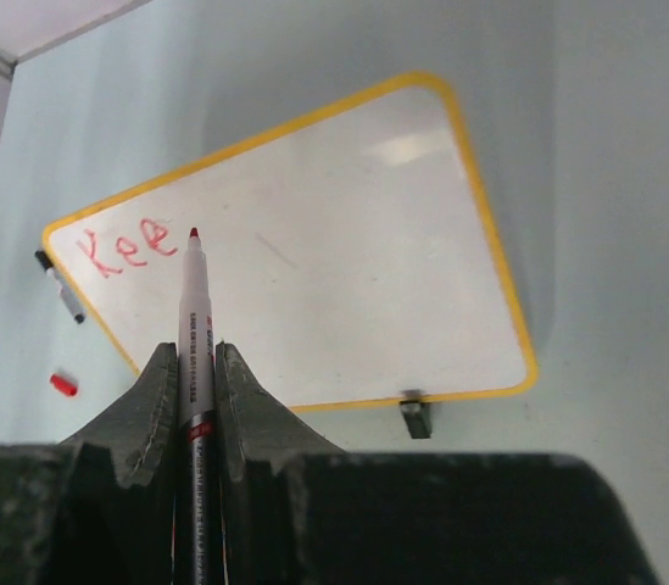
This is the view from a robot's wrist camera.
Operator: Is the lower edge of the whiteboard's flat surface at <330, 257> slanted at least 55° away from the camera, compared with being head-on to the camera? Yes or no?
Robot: no
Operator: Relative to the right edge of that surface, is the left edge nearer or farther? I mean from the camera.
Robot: farther
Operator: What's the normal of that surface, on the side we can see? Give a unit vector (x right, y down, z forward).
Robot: [-0.19, 0.58, -0.79]
